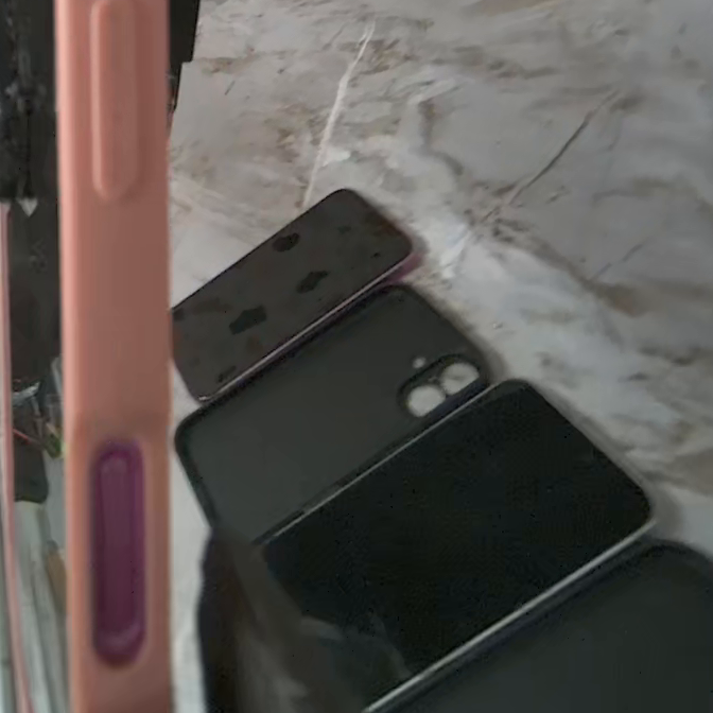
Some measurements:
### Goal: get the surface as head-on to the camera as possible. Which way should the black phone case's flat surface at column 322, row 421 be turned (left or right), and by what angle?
Turn it right by 17°

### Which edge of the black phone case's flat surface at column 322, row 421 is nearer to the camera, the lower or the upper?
Lower

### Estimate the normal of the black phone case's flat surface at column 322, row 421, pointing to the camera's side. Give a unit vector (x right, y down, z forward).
(-0.24, -0.53, -0.81)

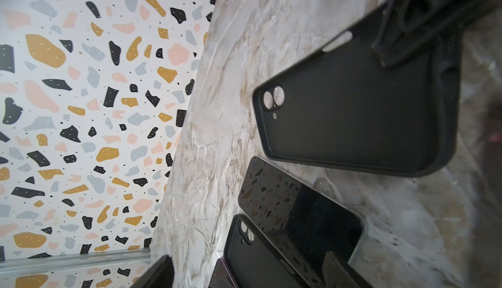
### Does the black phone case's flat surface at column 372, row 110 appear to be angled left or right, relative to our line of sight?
Left

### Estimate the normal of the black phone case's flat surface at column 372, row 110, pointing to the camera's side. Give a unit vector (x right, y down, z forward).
(-0.89, 0.16, -0.42)

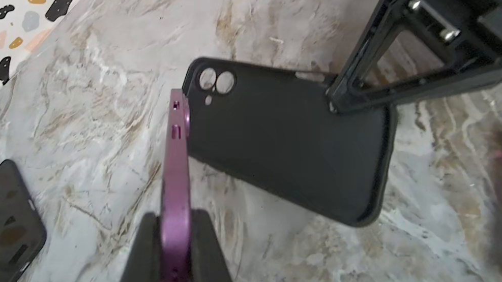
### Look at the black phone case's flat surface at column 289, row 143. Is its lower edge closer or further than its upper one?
Closer

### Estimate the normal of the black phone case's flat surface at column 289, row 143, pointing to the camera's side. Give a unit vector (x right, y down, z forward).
(-0.36, -0.25, -0.90)

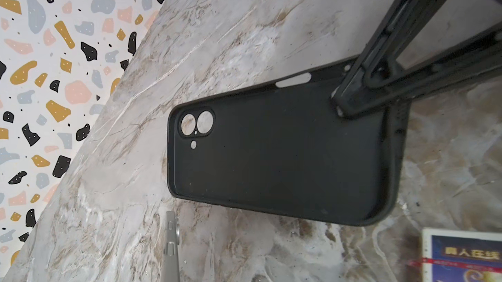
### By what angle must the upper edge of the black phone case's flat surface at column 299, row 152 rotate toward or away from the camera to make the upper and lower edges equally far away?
Turn it toward the camera by 10°

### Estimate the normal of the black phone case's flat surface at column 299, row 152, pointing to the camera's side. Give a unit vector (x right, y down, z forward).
(-0.46, -0.20, -0.87)

